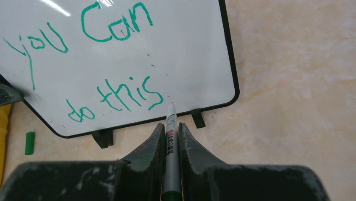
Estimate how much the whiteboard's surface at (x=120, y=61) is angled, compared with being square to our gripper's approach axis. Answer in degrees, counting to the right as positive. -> -4
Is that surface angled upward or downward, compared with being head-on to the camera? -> Downward.
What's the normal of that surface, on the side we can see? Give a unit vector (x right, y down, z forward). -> [-0.07, 0.56, -0.83]
